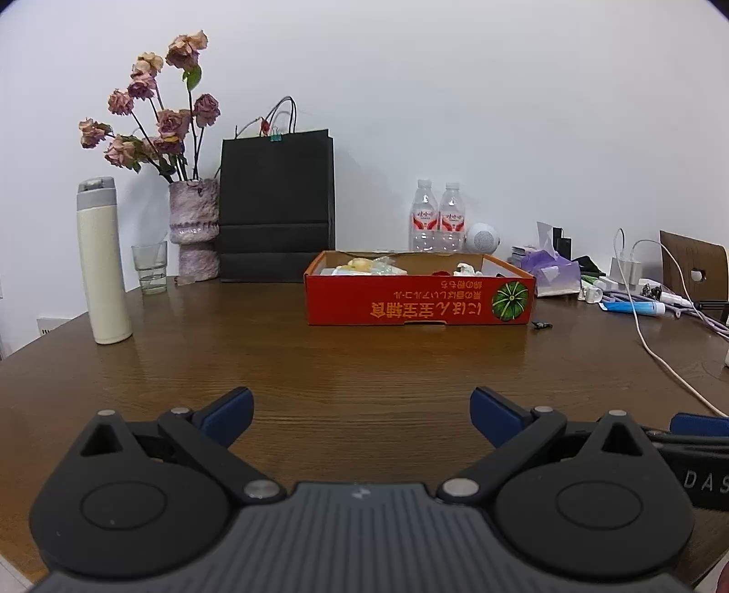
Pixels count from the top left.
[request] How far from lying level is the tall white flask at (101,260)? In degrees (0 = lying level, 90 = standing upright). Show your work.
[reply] Ends: lower (116,342); upper (96,177)
Axis, upper to lower (right, down, forward): x=-0.02, y=0.96, z=0.28
Up: x=0.01, y=-0.96, z=-0.27
Result: 89°
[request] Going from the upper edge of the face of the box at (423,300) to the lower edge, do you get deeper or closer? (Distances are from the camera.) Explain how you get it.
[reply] Normal (right, down, forward): x=0.01, y=0.31, z=-0.95
Result: deeper
